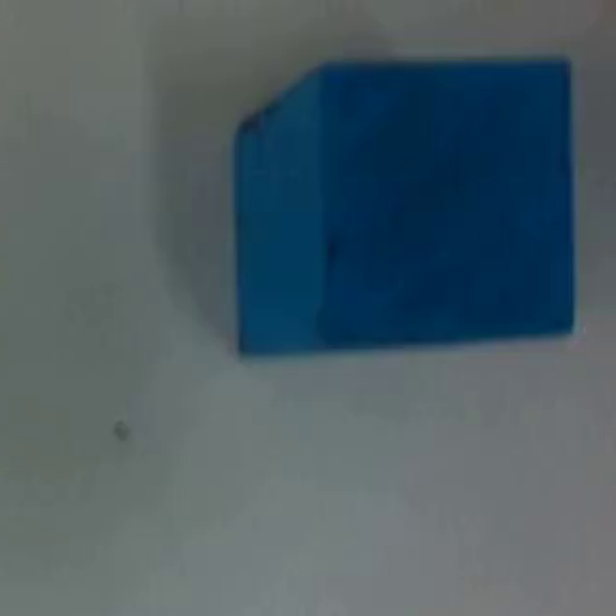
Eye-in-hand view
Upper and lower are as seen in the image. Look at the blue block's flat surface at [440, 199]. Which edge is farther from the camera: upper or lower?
Upper
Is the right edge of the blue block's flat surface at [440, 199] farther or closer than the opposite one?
Farther
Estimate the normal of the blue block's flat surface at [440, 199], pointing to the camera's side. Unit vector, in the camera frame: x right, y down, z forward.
[0.32, -0.08, -0.95]
